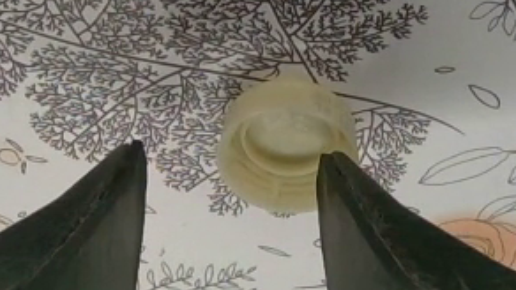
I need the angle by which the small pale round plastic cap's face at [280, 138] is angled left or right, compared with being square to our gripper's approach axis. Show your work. Normal (right, down, forward): (-0.11, 0.64, -0.76)
Fingers: (-0.01, -0.82, 0.57)
Result: left by 7 degrees
